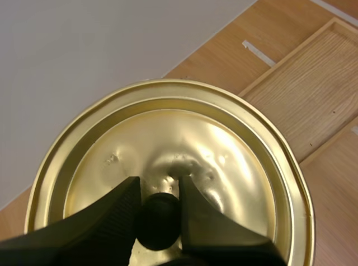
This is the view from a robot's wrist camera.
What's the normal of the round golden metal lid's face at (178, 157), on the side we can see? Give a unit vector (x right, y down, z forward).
x=-0.09, y=-0.14, z=-0.99
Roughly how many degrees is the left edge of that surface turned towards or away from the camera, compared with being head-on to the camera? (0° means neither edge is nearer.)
Away from the camera by 5°.
